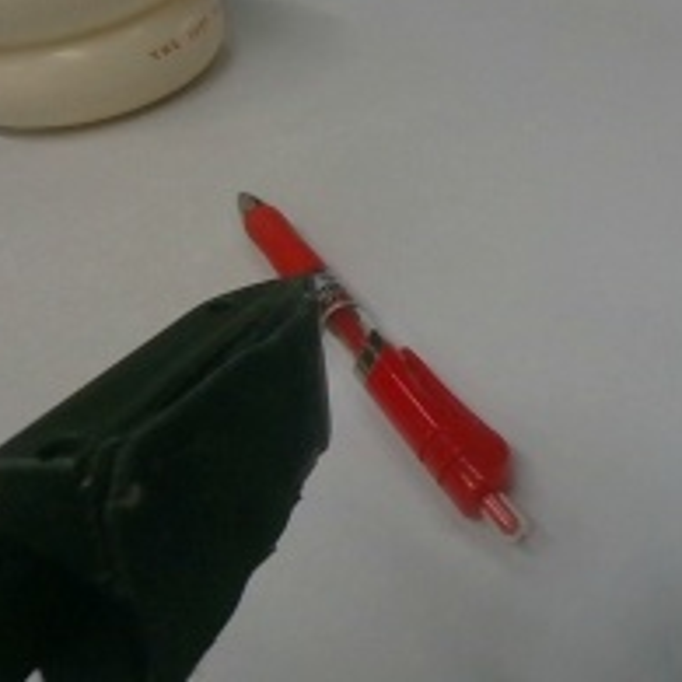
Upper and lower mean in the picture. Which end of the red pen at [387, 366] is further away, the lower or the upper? upper
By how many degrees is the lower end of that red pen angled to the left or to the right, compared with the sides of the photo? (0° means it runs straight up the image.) 40 degrees right
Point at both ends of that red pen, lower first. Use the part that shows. [525, 531] and [244, 193]
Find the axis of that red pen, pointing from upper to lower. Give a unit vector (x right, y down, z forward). [0.42, 0.56, -0.71]
